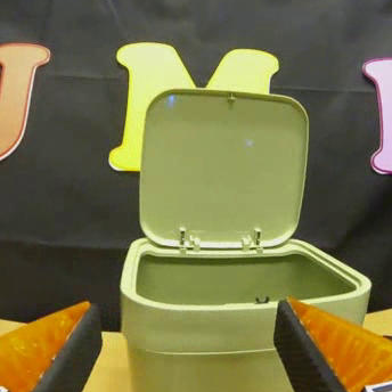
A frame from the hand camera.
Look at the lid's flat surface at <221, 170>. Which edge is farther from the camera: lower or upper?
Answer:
Lower
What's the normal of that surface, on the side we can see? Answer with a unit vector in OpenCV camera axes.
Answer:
x=0.01, y=0.28, z=-0.96
